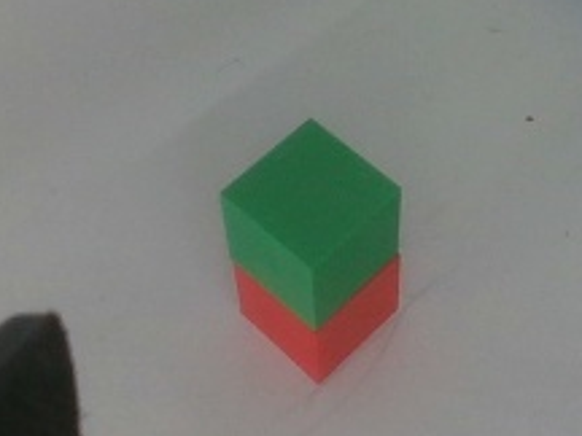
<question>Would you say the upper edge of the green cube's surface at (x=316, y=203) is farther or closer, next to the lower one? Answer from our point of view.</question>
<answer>farther</answer>
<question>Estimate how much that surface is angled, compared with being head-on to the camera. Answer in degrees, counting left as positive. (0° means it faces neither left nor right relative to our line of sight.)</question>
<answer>1</answer>
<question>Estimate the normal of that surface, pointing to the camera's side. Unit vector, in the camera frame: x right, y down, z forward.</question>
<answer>[-0.03, -0.41, -0.91]</answer>
